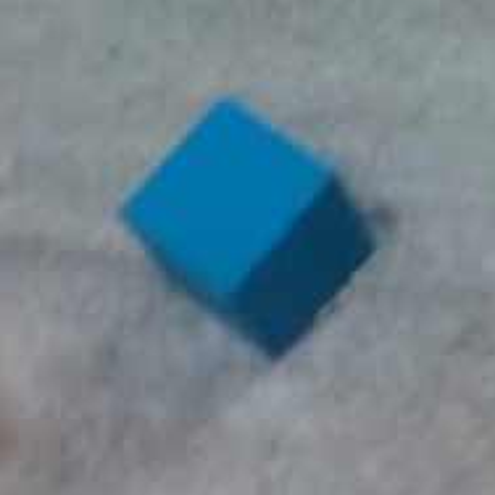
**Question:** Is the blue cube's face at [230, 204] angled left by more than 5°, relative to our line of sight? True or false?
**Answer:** true

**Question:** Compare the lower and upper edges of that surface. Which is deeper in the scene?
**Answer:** upper

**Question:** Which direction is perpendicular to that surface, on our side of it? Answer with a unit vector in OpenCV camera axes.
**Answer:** (-0.31, -0.42, -0.85)

